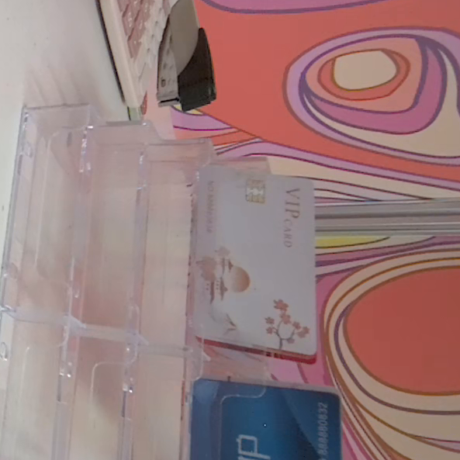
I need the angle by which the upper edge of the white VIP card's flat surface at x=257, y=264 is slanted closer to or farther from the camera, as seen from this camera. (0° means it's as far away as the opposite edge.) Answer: 5° farther from the camera
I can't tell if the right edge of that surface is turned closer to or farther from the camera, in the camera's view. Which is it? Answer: farther from the camera
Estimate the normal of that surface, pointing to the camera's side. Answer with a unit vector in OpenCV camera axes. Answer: x=0.50, y=-0.13, z=-0.85
